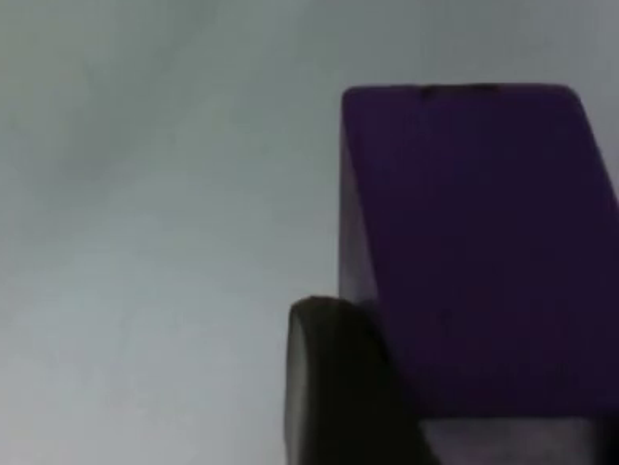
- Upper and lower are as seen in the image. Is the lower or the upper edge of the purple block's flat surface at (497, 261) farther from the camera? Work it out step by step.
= Normal (right, down, forward): x=0.10, y=-0.49, z=-0.87
Result: upper
